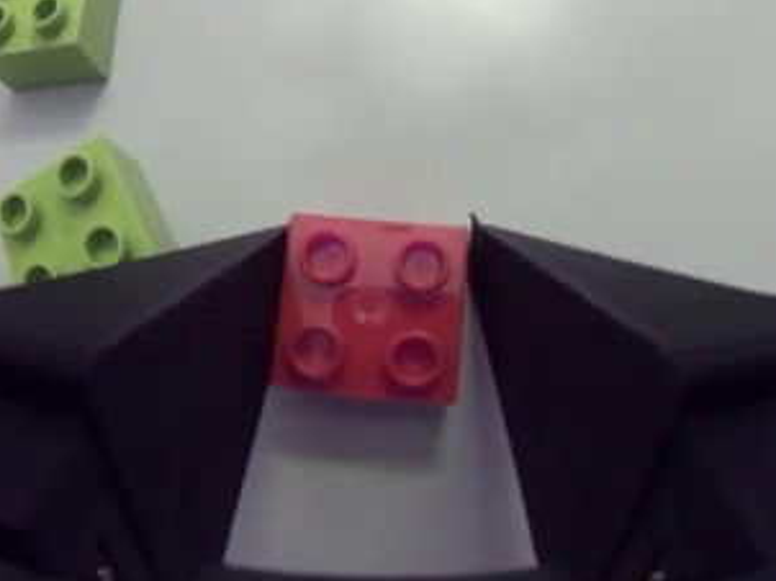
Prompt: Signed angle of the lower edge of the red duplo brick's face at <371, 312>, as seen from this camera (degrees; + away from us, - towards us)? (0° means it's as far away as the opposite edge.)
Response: 3

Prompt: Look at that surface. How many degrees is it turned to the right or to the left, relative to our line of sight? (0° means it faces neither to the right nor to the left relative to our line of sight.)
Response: to the left by 3 deg

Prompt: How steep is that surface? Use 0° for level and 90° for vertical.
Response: 6 deg

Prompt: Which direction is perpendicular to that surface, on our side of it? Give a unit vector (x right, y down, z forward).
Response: (-0.02, 0.01, -1.00)

